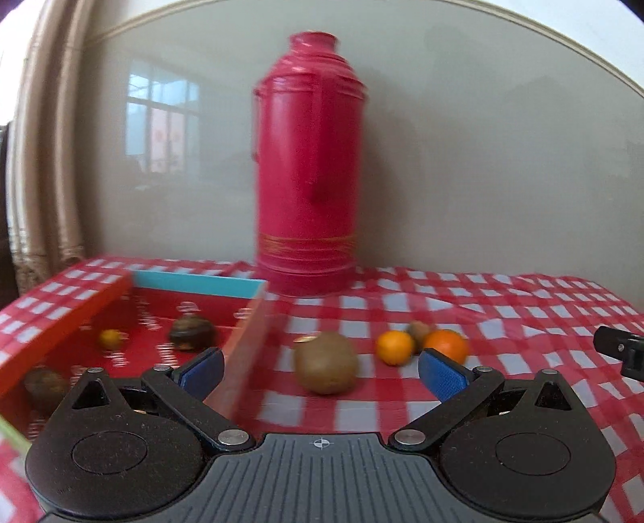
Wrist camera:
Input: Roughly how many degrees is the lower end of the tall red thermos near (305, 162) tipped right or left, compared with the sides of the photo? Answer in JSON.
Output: {"direction": "right", "degrees": 1}
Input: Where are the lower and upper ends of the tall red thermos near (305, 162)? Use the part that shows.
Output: (308, 296) and (304, 31)
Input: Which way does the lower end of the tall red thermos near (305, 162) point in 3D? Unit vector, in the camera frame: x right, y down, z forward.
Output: [0.01, 0.94, 0.34]
